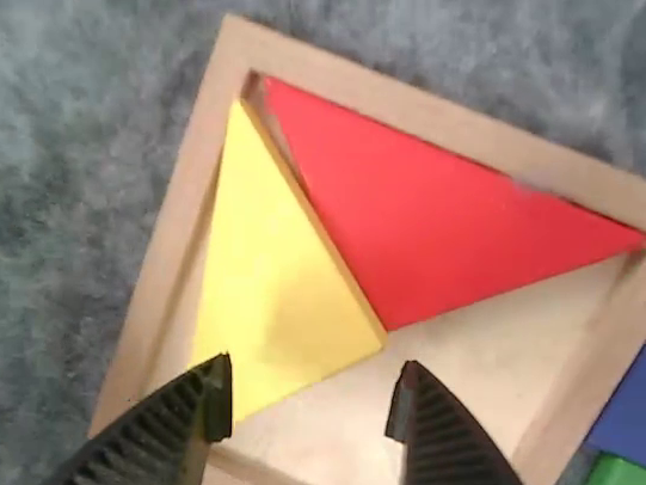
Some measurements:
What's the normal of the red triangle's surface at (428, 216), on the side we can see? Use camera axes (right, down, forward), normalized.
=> (-0.08, 0.16, -0.98)
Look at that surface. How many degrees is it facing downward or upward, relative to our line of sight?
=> 6° down
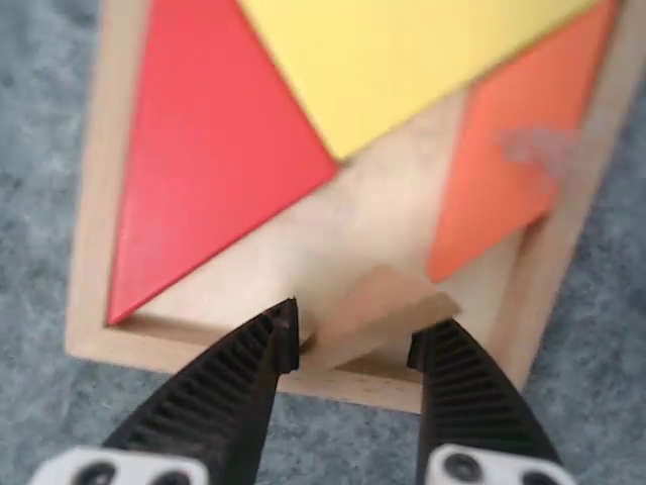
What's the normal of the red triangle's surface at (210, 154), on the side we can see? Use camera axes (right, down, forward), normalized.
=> (-0.01, 0.23, -0.97)
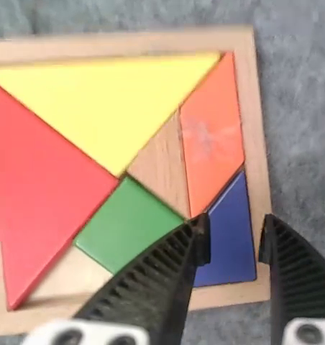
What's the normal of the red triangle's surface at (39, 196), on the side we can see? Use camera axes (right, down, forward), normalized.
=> (-0.12, 0.00, -0.99)
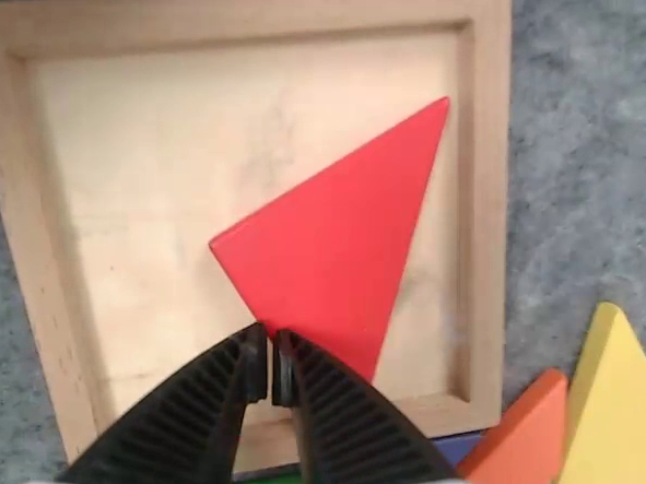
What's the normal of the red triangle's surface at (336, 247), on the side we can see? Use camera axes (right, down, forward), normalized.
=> (0.25, 0.20, -0.95)
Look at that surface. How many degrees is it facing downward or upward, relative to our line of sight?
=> 13° down
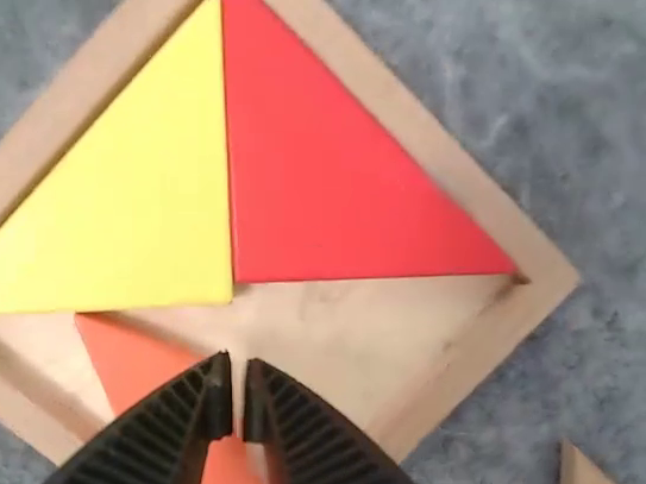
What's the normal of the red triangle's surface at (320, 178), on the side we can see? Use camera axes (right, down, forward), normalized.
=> (0.23, 0.06, -0.97)
